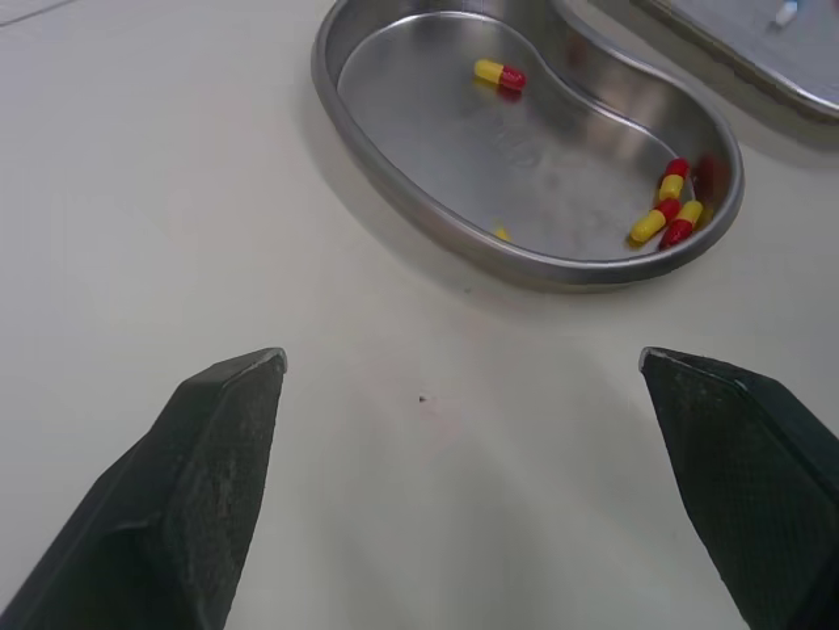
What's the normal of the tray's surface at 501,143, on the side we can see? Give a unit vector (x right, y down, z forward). (0.03, -0.46, -0.89)
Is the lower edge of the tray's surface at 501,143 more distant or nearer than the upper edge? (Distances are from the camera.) nearer
